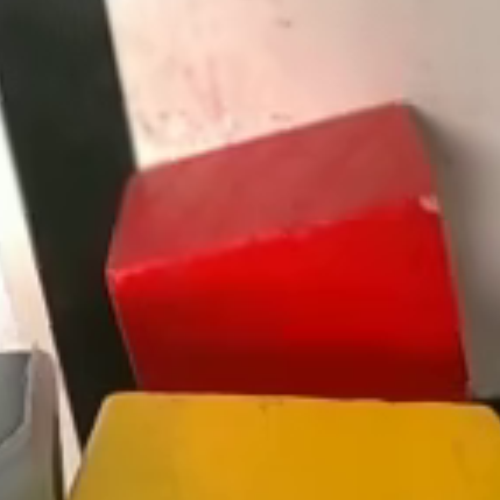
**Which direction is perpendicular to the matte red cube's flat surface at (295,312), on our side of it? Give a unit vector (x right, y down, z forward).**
x=-0.04, y=0.32, z=-0.95

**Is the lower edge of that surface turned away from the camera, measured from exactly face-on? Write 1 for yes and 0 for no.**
1

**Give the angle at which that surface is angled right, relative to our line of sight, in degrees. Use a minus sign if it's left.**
0

